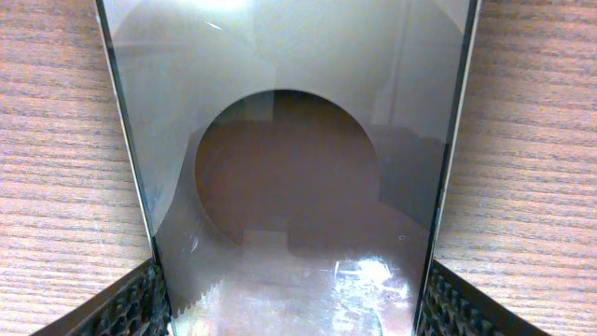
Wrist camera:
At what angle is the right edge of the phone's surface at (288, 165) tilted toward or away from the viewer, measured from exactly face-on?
2° toward.
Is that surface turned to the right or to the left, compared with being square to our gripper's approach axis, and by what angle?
1° right.
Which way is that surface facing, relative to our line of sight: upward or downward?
Down.
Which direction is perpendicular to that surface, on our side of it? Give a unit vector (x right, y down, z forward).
x=0.00, y=0.32, z=-0.95
